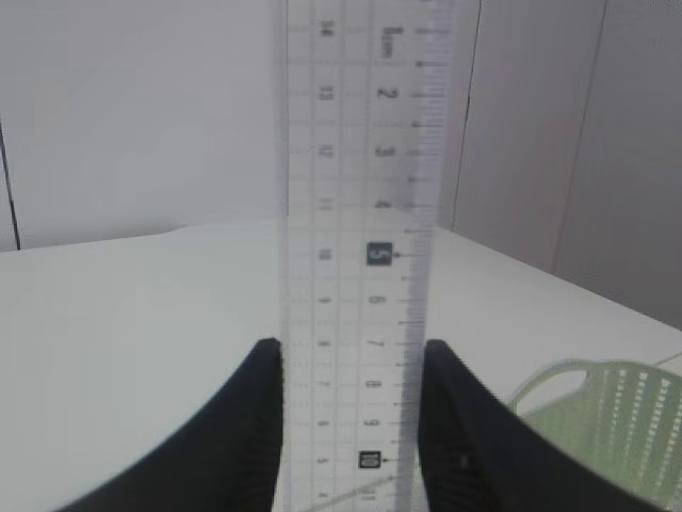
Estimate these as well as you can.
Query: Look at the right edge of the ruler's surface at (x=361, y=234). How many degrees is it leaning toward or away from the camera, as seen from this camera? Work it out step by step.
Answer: Normal (right, down, forward): (-0.04, 0.41, -0.91)
Result: 0 degrees
